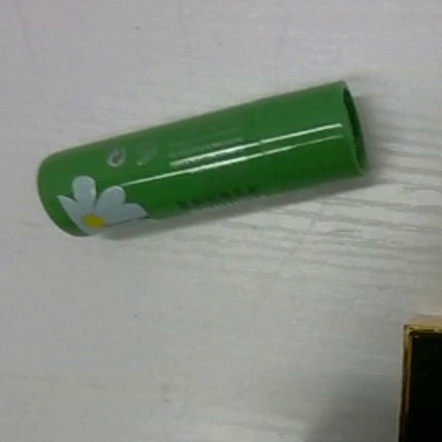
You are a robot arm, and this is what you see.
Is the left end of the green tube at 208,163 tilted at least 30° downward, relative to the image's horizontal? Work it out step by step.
Ends: left 44,205; right 359,125
Result: No.
